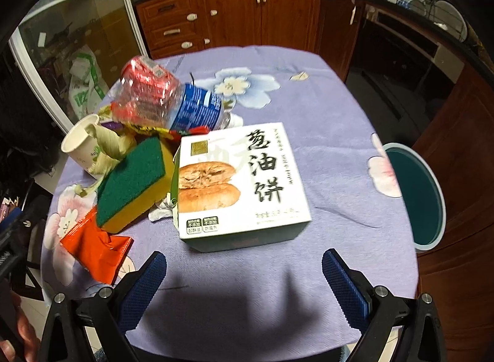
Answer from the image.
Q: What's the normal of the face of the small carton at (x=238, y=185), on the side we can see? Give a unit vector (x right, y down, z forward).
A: (-0.06, -0.46, -0.89)
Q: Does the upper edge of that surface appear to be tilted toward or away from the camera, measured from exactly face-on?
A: Away
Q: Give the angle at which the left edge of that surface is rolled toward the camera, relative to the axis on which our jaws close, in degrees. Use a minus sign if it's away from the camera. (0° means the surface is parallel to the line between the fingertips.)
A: -4
